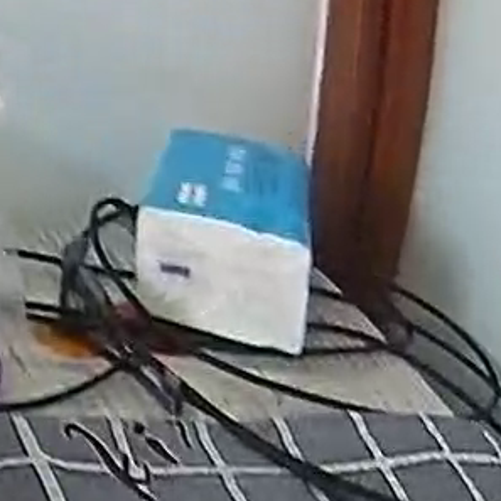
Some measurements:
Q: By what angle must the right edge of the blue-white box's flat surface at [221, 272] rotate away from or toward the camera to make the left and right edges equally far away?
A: turn it 5 degrees away from the camera
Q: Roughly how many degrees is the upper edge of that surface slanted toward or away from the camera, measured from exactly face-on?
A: 20 degrees toward
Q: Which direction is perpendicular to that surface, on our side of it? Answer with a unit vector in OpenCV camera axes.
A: x=-0.05, y=0.33, z=-0.94
